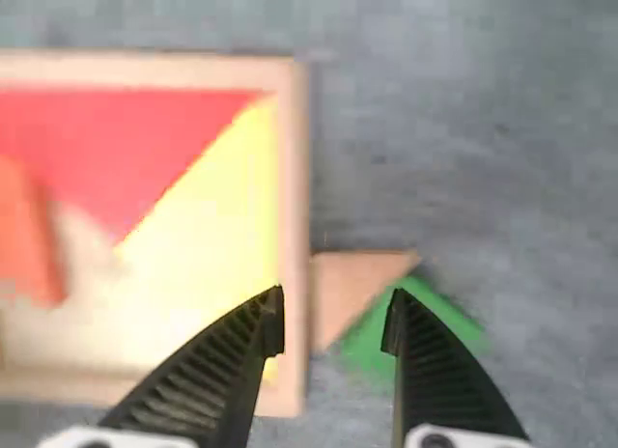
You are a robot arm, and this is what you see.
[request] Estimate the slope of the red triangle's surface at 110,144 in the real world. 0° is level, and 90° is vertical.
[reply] 3 degrees
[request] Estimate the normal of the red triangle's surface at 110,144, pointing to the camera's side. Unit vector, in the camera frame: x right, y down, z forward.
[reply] x=-0.06, y=0.27, z=-0.96
